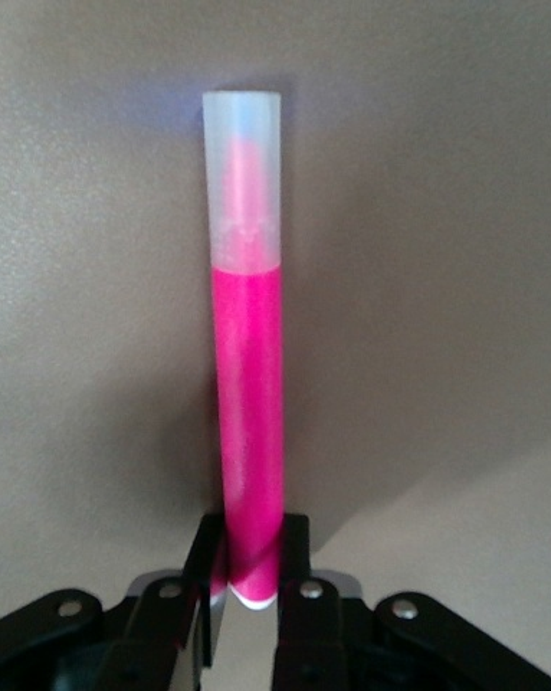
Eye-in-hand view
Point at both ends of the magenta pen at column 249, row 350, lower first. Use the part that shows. column 257, row 608 and column 242, row 92
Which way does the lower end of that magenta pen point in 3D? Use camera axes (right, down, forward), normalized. [0.01, 0.93, 0.37]
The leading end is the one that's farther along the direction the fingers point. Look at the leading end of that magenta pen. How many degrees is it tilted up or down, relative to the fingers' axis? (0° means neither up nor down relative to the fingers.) 75 degrees down
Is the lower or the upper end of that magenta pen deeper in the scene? lower
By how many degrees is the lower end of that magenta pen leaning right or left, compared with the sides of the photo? 2 degrees right
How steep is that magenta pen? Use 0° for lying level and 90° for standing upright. 0 degrees
